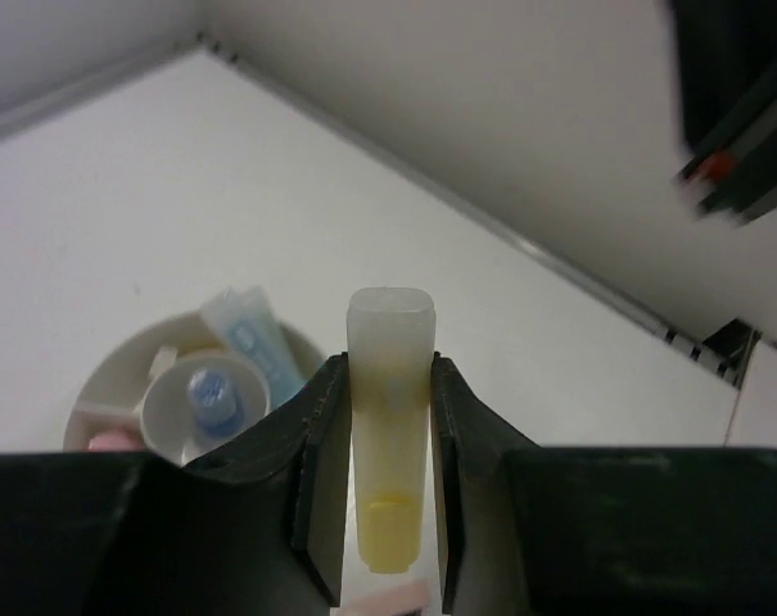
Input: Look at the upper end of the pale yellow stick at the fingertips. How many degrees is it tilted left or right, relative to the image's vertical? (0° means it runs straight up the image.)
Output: 0°
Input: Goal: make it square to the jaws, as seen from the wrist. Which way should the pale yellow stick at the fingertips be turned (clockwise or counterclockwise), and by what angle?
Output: turn it 2° counterclockwise
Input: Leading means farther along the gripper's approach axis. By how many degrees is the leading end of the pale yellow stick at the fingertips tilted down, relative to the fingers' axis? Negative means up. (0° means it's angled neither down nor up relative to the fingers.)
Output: -67
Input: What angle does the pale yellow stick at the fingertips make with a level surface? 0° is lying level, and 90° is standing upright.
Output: 58°
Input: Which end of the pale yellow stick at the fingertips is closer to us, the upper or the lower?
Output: upper
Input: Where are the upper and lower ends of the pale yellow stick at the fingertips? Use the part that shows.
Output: (389,288) and (391,574)
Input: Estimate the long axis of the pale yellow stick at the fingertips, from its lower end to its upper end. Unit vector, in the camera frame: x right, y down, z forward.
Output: (-0.01, -0.90, -0.44)
